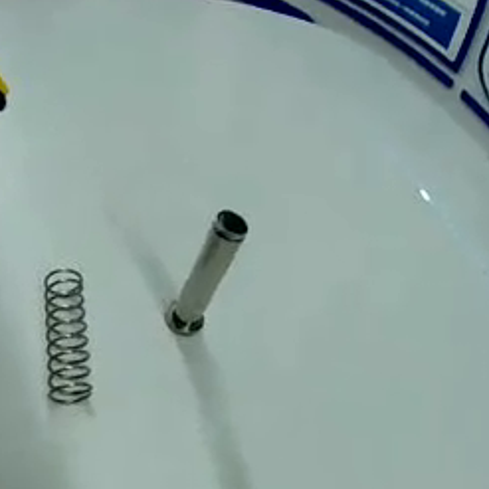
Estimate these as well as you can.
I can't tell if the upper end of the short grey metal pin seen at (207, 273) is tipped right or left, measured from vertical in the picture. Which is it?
Right
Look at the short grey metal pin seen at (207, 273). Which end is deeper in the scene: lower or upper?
Lower
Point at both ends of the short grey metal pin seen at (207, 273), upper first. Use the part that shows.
(235, 213) and (177, 333)
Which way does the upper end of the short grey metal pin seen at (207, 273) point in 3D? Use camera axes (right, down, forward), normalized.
(0.37, -0.67, -0.64)
